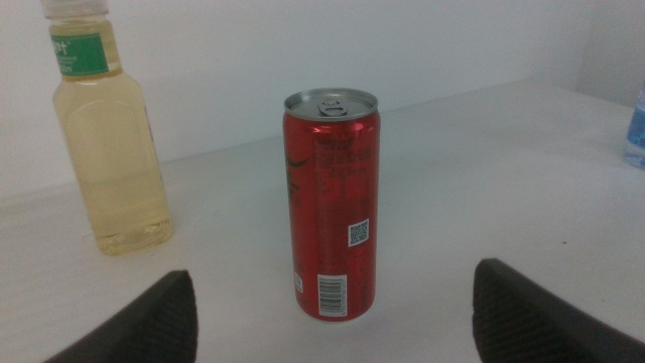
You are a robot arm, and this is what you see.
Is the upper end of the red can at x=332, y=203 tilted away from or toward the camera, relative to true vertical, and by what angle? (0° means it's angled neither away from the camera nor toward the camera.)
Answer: 4 deg toward
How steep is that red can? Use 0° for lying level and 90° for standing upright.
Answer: 86 deg
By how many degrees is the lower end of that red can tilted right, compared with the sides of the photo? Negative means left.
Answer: 2
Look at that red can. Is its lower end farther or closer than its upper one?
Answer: Farther
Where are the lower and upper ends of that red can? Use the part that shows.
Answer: x=336, y=321 and x=329, y=88
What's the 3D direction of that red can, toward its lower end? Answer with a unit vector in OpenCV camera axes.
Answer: x=0.04, y=0.86, z=0.51
